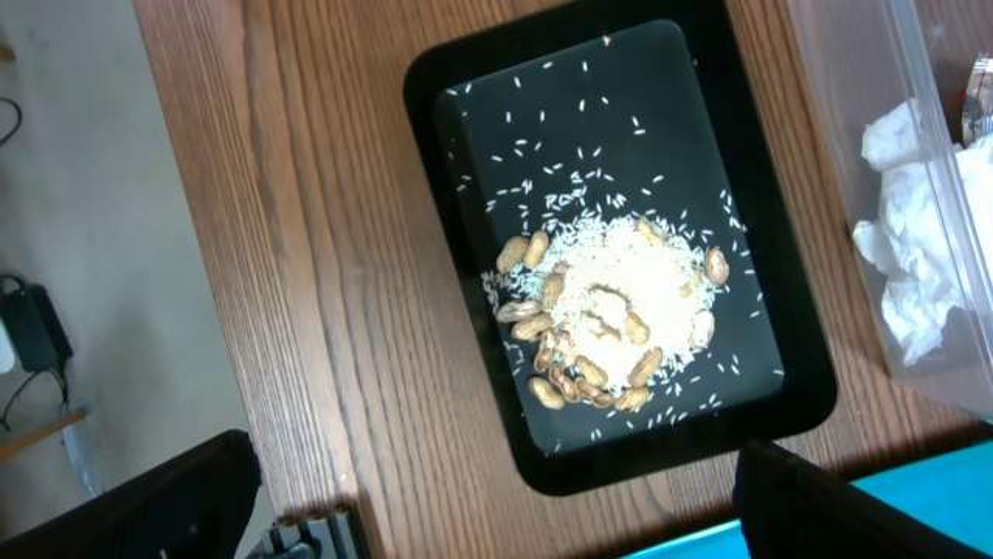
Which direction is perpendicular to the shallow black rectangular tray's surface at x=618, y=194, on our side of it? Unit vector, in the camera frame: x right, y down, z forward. [-0.07, 0.03, -1.00]
